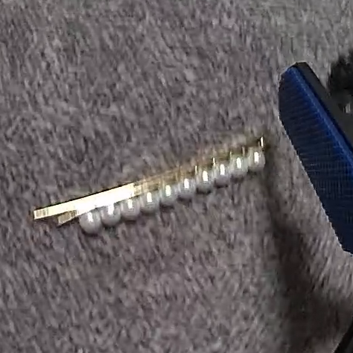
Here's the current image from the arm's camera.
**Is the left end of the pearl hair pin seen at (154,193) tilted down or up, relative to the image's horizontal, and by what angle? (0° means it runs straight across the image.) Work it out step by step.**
Ends: left (36,227); right (268,148)
Result: down by 19 deg

